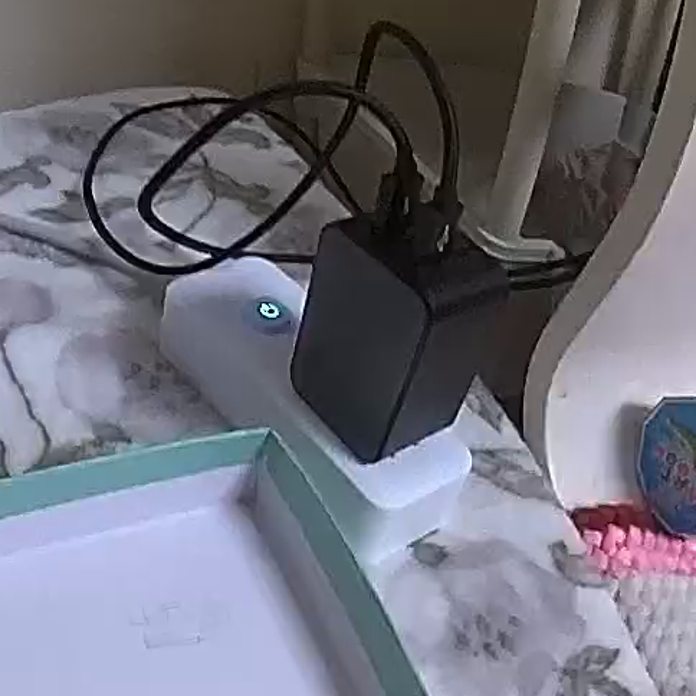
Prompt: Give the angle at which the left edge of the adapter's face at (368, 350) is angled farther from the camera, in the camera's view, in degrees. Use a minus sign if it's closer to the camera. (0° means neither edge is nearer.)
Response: 46

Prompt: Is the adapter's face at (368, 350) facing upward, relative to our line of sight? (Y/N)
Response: N

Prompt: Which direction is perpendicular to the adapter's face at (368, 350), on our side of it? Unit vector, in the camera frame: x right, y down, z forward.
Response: [-0.69, 0.32, -0.64]

